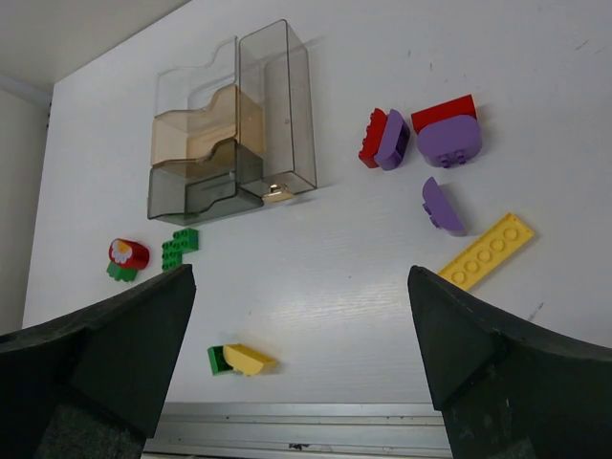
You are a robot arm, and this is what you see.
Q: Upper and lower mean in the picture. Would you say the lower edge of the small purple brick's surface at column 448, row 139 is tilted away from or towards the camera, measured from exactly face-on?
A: Towards the camera
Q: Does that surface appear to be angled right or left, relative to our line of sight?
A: Left
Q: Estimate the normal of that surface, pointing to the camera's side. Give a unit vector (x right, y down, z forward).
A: [-0.49, -0.19, -0.85]
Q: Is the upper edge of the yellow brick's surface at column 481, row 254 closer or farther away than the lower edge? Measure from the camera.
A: Farther away
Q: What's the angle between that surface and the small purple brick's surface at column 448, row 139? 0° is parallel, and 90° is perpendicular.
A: 8 deg
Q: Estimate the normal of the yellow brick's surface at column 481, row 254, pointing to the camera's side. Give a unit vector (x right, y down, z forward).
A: [-0.56, -0.29, -0.78]
